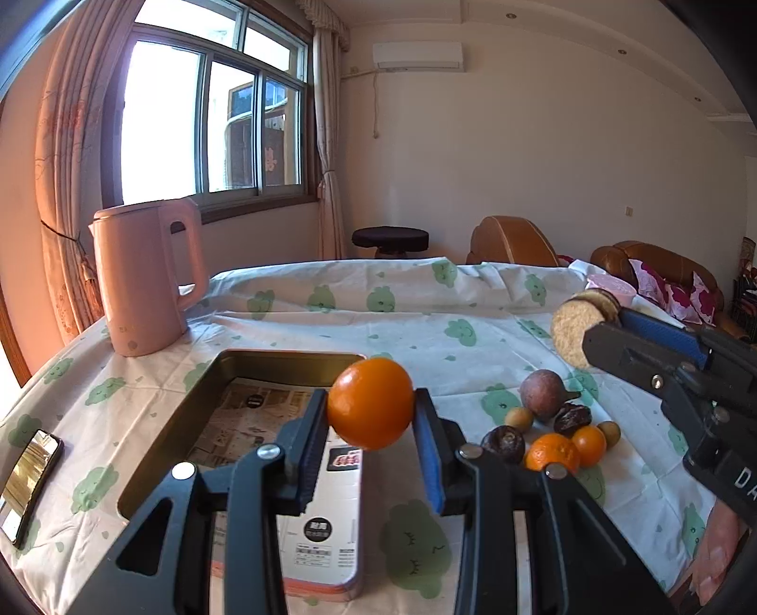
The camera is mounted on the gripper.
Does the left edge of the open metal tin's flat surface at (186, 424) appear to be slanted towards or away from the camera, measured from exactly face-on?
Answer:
Towards
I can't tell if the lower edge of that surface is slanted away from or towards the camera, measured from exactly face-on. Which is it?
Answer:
Away
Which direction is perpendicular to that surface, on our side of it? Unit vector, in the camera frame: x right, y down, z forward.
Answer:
x=1.00, y=0.09, z=0.03
